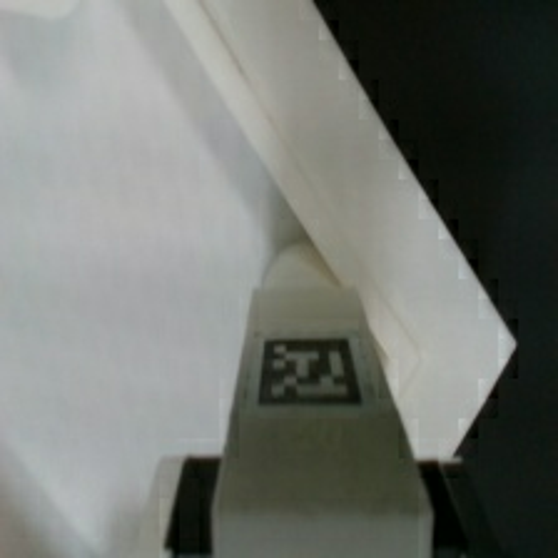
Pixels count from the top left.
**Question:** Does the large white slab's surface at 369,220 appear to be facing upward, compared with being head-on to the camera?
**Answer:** no

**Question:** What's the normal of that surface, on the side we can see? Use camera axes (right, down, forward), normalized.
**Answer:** (-0.04, 0.26, -0.96)

